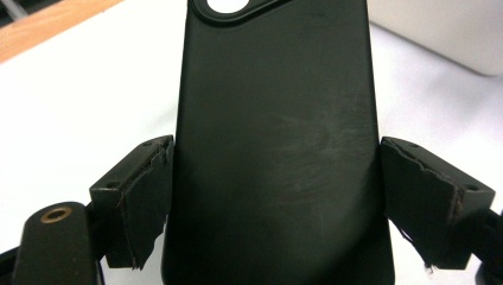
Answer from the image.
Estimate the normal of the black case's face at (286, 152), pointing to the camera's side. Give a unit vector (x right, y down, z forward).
(-0.05, -0.20, -0.98)
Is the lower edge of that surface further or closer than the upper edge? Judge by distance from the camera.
closer
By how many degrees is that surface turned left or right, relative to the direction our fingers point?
3 degrees left
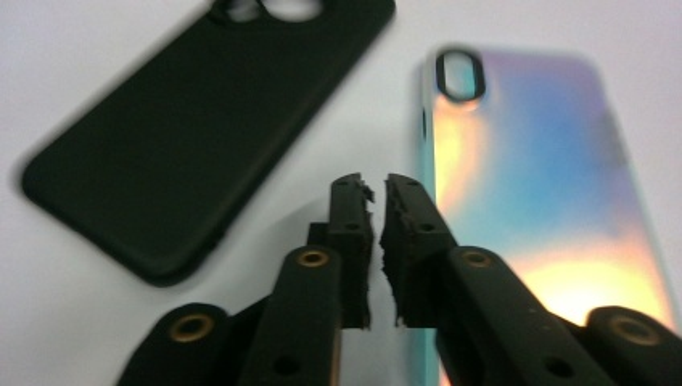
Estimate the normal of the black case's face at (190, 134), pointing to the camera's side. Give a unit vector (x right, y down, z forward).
(0.03, -0.44, -0.90)
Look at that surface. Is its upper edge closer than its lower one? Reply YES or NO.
NO
